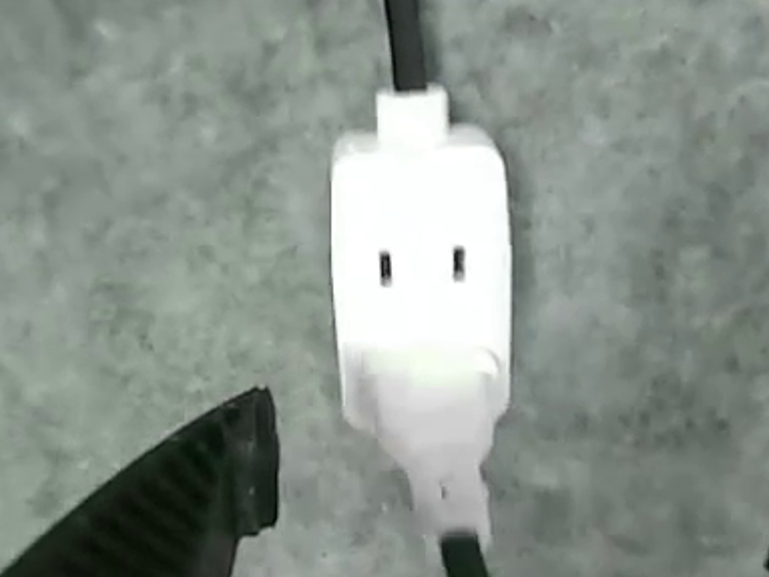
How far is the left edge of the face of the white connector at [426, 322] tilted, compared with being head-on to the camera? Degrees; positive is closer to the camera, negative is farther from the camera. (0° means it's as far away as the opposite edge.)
6

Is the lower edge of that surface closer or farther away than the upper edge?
Farther away

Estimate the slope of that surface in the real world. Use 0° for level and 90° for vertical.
3 deg

